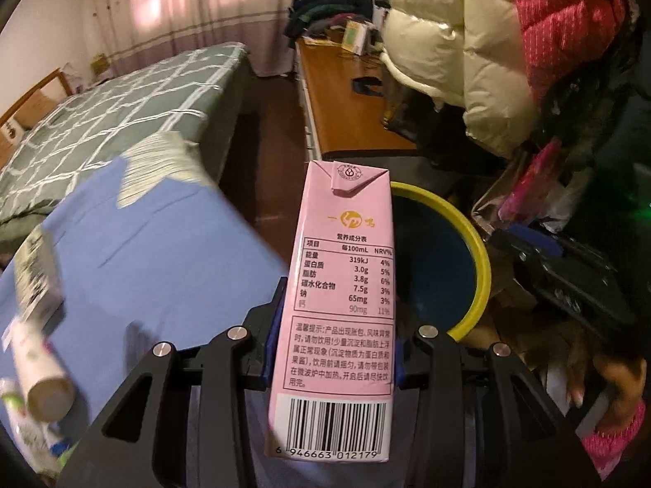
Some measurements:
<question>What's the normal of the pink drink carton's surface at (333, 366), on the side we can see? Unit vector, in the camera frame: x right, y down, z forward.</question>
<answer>x=0.04, y=-0.55, z=-0.83</answer>
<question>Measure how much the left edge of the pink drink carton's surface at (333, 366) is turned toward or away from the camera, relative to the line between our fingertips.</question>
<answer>2° toward</answer>
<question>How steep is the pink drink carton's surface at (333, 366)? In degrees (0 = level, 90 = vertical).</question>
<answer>1°</answer>
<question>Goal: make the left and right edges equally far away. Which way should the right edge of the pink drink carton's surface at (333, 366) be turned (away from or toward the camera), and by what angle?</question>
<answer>Turn it 4° toward the camera</answer>
